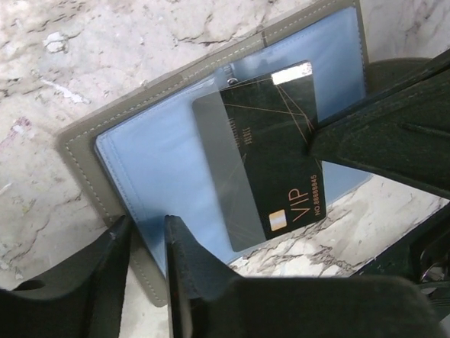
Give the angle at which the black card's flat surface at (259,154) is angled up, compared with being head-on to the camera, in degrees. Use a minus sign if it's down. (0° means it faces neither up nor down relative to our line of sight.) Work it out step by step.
Normal (right, down, forward): x=0.32, y=0.34, z=-0.88
Result: -19

